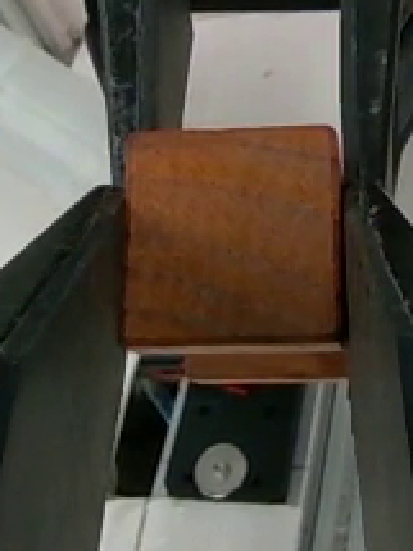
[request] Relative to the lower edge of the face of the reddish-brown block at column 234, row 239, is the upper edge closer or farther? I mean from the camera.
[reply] farther
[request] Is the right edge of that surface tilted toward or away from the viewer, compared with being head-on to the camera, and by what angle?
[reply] 8 degrees toward
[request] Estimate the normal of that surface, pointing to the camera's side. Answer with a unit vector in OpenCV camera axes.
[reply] (-0.16, -0.13, -0.98)
